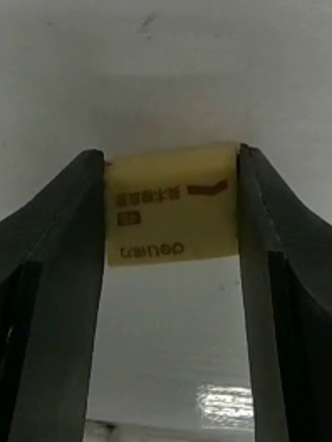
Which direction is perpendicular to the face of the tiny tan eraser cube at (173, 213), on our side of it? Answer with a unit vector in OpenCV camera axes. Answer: (-0.12, 0.34, -0.93)
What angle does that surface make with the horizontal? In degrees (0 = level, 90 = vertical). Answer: 11 degrees.
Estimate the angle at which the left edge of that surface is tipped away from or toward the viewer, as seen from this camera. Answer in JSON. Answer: {"direction": "away", "degrees": 6}
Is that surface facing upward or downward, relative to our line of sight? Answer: Down.
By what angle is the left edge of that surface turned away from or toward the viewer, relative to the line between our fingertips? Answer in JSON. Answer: {"direction": "away", "degrees": 4}
